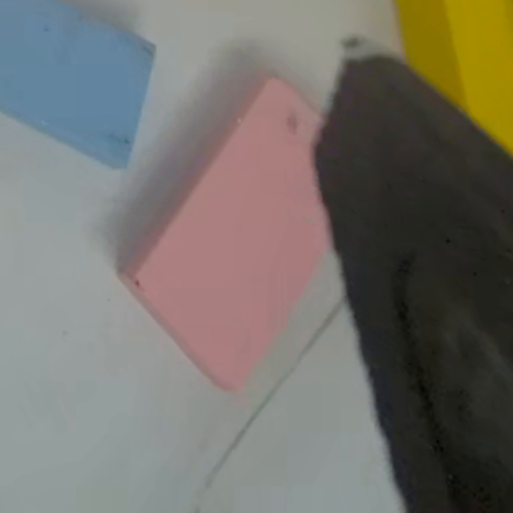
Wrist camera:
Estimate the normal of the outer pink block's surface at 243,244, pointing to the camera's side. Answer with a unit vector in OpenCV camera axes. (0.32, 0.03, -0.95)
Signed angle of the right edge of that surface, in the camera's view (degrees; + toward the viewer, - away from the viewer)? -18
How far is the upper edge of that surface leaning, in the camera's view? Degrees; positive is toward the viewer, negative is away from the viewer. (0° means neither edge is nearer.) 1
